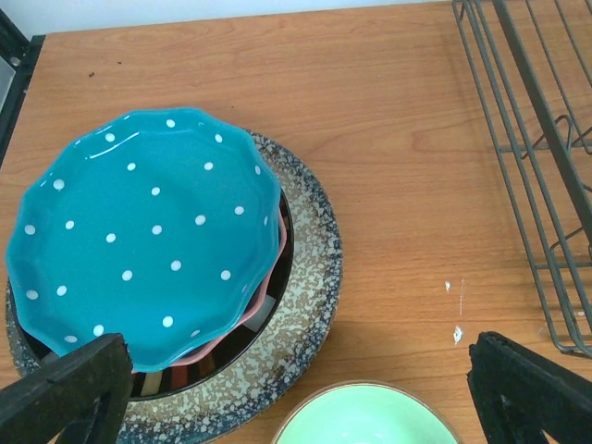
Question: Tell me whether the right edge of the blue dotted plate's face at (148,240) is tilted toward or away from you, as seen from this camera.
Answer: Toward

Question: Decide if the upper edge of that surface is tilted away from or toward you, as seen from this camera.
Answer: Away

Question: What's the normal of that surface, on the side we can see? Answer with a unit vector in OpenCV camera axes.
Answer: x=-0.07, y=-0.36, z=-0.93

